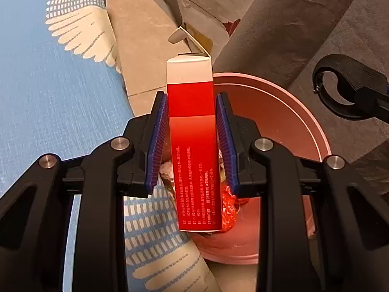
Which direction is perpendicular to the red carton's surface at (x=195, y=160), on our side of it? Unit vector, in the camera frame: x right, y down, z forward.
[-0.13, 0.24, -0.96]
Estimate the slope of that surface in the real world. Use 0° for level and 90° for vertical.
39°.
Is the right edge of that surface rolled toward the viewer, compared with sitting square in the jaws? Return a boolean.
True
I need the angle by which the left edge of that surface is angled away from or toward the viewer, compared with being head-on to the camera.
8° away.
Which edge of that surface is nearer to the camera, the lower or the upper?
Upper.
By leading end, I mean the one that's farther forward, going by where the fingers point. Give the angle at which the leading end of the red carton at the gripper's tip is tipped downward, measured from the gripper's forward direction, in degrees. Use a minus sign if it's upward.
-61
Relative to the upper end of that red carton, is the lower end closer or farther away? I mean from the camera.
Farther away.
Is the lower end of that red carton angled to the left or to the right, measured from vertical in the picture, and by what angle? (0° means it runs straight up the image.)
5° right.
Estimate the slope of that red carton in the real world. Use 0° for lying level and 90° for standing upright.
30°.
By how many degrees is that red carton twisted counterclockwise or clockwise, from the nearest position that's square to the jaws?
6° CCW.
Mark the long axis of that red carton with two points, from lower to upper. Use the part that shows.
(x=202, y=232) and (x=185, y=54)
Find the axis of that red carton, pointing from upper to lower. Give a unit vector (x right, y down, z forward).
[0.09, 0.97, 0.21]
